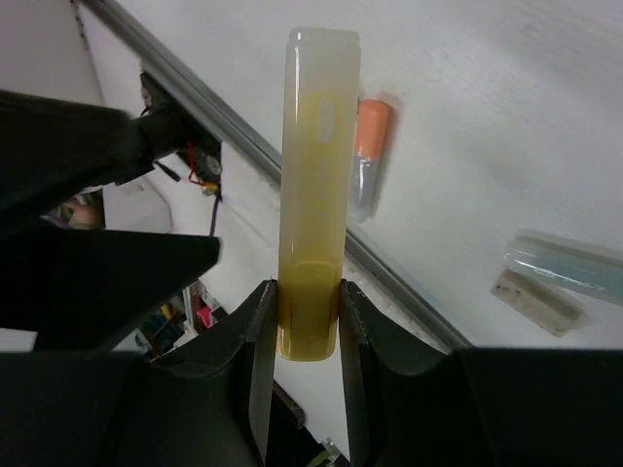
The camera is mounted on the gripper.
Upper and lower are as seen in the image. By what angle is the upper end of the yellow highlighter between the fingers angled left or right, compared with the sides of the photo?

3° right

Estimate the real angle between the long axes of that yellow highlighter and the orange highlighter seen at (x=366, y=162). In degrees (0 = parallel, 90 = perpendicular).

29°

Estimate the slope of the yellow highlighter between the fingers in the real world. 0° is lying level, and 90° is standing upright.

19°

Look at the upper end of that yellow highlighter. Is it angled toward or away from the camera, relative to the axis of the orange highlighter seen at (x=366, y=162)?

away from the camera

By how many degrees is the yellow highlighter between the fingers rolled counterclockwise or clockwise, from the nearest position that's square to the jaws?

4° clockwise

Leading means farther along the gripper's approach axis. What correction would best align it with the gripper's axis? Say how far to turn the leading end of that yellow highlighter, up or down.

turn it 59° down

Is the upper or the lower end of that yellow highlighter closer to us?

the upper end

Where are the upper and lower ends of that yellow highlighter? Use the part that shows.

(x=324, y=28) and (x=307, y=360)

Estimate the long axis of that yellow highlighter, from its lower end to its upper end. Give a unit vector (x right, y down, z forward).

x=0.05, y=-0.95, z=-0.31

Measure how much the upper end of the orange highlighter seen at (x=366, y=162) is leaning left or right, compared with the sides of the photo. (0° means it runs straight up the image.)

8° right

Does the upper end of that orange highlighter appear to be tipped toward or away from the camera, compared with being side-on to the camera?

toward the camera

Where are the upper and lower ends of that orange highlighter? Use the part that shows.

(x=375, y=100) and (x=358, y=221)

